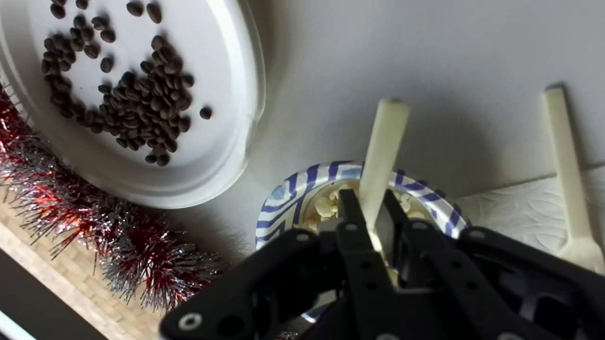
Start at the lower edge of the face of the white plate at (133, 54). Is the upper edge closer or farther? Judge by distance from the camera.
closer
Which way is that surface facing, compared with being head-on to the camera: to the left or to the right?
left
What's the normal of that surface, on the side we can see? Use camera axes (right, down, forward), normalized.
x=-0.27, y=0.45, z=-0.85
